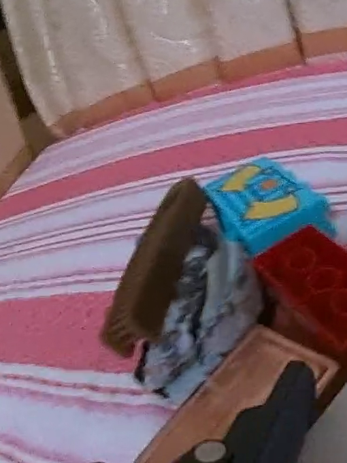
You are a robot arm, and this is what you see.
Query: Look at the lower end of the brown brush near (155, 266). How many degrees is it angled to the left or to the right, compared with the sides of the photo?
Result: to the left by 21°
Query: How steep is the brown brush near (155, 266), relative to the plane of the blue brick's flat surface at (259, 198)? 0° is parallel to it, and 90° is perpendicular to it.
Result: 1°
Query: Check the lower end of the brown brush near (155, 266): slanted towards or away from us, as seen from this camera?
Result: towards us
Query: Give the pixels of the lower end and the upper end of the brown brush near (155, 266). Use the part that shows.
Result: (125, 357) and (193, 178)
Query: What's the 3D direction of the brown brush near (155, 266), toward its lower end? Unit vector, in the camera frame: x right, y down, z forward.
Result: x=-0.29, y=0.65, z=-0.70
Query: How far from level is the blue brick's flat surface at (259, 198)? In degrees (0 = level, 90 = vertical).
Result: 1°
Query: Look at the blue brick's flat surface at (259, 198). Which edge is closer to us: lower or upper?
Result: the lower edge
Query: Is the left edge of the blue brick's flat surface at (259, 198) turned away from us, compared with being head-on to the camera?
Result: yes
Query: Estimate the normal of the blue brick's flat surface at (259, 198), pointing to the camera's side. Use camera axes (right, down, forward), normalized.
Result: x=-0.39, y=-0.76, z=-0.51
